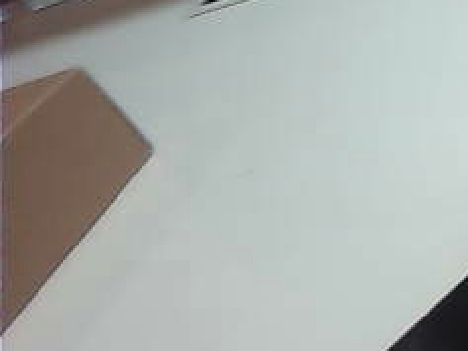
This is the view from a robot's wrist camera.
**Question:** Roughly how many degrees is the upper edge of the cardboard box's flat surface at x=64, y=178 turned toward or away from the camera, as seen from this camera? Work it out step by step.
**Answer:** Normal (right, down, forward): (0.73, -0.20, -0.65)
Result: Away from the camera by 14 degrees.

